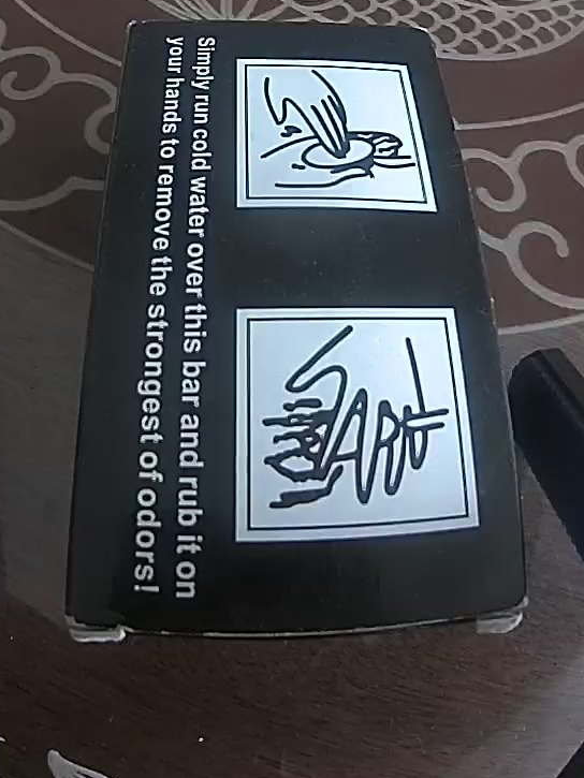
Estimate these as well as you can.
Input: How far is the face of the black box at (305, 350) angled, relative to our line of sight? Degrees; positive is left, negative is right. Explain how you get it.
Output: Normal (right, down, forward): x=0.12, y=-0.26, z=-0.96
Result: -8
